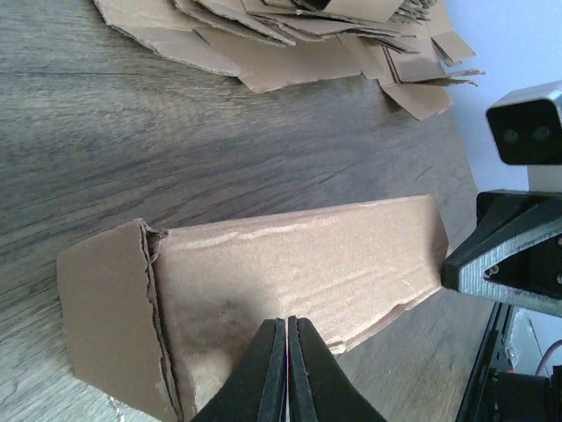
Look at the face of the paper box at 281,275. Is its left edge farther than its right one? No.
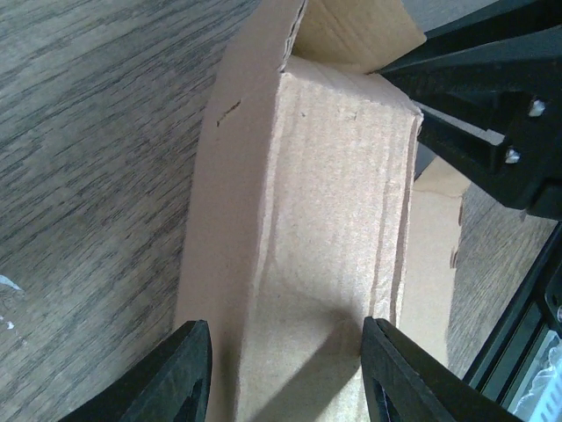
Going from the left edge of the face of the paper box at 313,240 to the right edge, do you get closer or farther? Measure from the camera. Farther.
